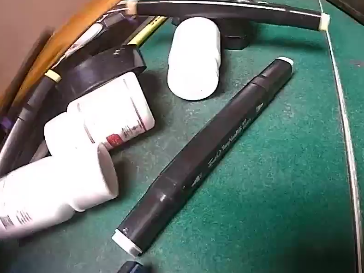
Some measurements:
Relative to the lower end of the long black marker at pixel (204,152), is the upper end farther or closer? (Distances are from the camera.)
Farther.
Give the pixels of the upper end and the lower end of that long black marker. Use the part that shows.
(291,60) and (124,250)
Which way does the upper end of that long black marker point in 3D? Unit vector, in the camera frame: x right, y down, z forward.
[0.64, -0.66, 0.39]
